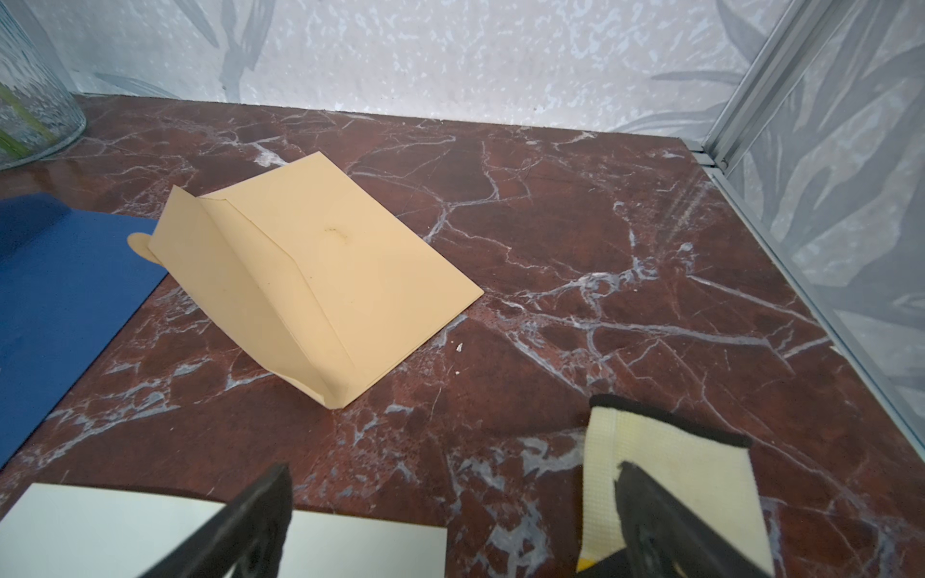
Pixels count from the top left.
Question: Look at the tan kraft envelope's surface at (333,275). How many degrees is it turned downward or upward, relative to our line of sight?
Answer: Upward by 43 deg.

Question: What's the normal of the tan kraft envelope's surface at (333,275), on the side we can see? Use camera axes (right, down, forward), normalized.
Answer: [0.08, -0.64, -0.76]

